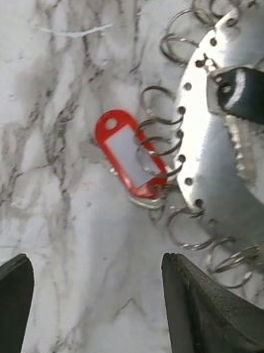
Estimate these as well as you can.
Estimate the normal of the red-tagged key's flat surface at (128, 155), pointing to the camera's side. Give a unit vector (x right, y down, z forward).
[-0.22, -0.09, -0.97]

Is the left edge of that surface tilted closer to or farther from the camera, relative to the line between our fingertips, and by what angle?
farther from the camera by 15°

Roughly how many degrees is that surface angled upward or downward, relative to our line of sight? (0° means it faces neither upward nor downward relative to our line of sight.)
upward by 8°

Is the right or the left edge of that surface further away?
the left edge

